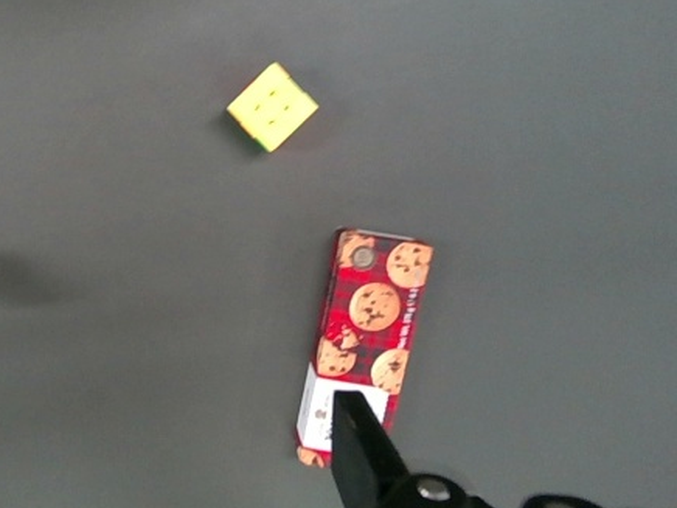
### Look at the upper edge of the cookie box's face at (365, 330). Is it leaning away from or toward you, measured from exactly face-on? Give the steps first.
Normal (right, down, forward): x=0.22, y=0.23, z=-0.95
Result: Toward me.

